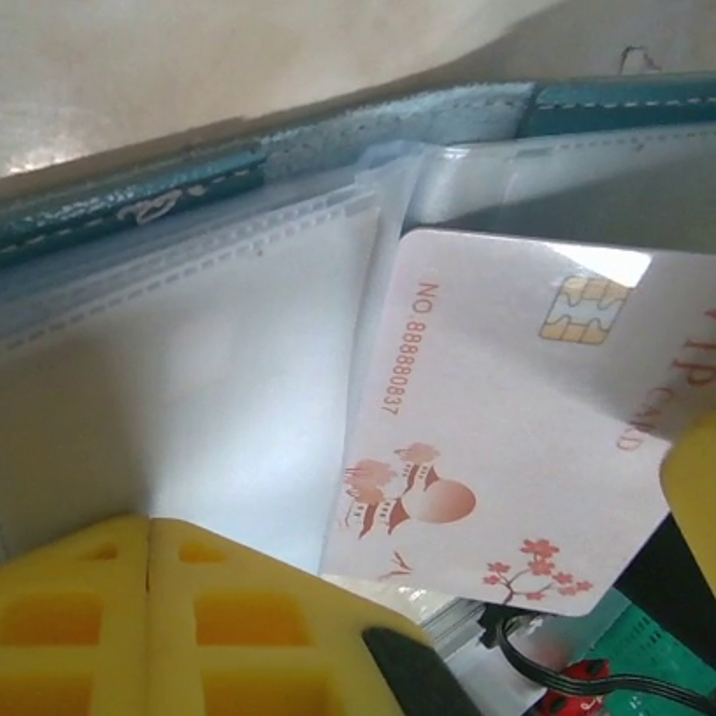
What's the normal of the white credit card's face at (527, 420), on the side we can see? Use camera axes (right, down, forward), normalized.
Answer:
(0.14, 0.63, -0.76)
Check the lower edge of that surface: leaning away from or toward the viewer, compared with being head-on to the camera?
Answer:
away
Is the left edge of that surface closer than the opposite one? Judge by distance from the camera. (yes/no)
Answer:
yes
